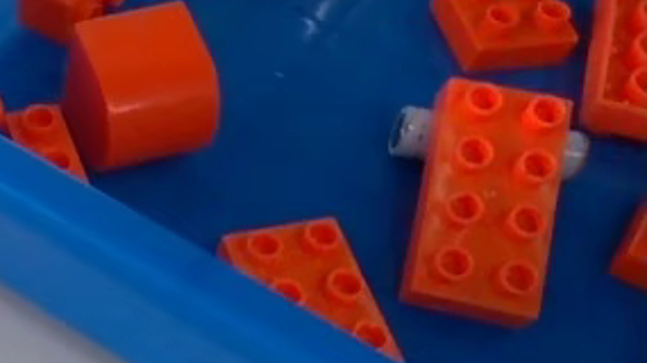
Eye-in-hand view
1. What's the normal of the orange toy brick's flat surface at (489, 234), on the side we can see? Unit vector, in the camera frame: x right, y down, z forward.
x=0.27, y=-0.47, z=-0.84
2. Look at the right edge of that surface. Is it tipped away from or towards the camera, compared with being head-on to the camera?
Away
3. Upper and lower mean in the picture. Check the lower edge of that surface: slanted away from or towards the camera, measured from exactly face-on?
Towards
